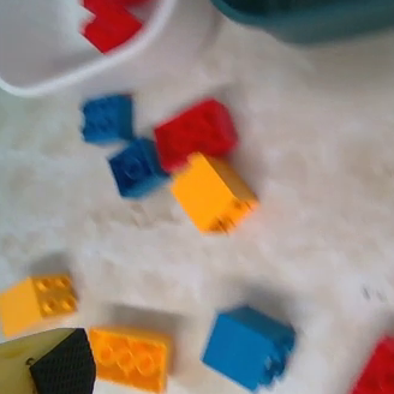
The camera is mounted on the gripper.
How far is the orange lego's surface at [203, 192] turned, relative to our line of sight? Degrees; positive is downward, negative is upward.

-5

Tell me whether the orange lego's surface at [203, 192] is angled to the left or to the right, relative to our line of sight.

left

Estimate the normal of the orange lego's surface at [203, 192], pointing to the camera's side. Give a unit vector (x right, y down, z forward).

x=-0.55, y=-0.07, z=-0.83

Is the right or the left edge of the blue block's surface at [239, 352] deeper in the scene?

left

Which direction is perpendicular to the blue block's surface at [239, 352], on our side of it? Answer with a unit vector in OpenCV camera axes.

x=-0.55, y=-0.06, z=-0.83

